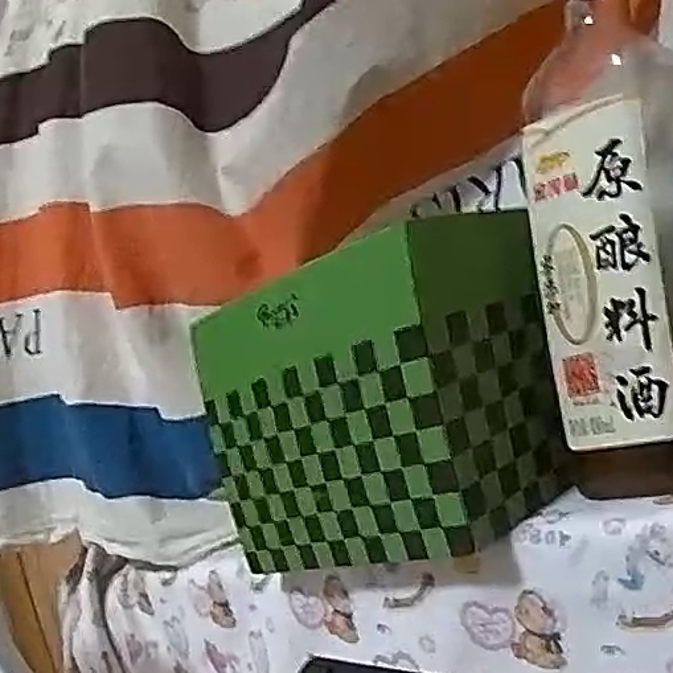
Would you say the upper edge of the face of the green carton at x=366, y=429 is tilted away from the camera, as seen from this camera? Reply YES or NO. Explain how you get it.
Normal (right, down, forward): [-0.72, 0.19, -0.66]
Result: NO

